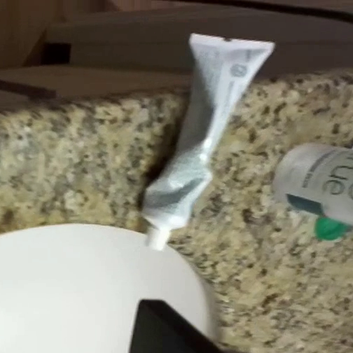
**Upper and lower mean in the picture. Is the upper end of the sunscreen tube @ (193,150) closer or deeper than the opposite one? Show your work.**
Ends: upper (238,38); lower (154,248)
Axis, lower to upper (right, down, forward): x=0.30, y=-0.93, z=-0.22
Result: closer

